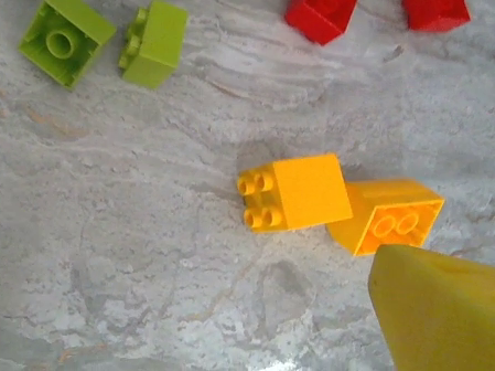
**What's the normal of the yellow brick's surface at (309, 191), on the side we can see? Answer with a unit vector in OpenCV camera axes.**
(0.46, -0.14, -0.88)

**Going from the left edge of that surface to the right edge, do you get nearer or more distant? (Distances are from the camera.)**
more distant

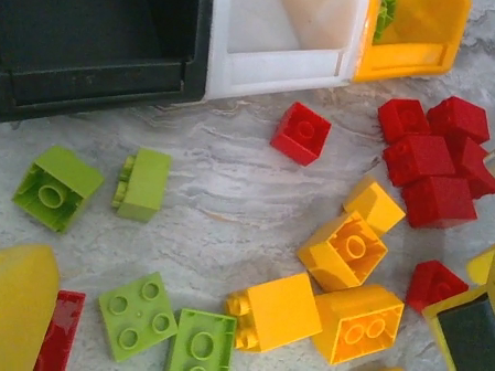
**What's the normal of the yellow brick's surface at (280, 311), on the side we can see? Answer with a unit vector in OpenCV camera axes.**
(0.34, -0.30, -0.89)

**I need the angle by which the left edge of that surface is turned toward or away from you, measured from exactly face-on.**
toward me by 24°

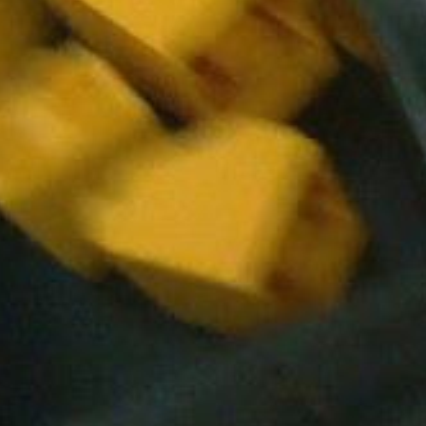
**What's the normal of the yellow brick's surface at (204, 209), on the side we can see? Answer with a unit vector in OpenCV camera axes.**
(-0.39, -0.44, -0.81)

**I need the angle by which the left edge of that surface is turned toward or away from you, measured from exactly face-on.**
away from me by 26°

